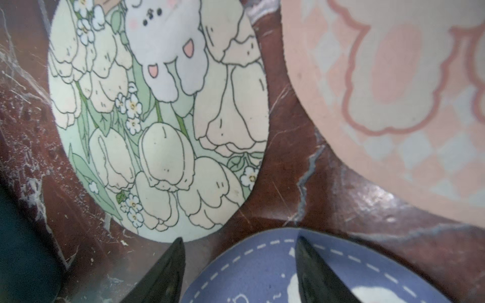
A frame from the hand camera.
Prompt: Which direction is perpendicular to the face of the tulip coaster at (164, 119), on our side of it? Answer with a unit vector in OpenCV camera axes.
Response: [-0.31, 0.23, -0.92]

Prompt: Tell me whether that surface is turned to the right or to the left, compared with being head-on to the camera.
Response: to the left

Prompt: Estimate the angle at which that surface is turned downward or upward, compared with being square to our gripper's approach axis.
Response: upward by 13°

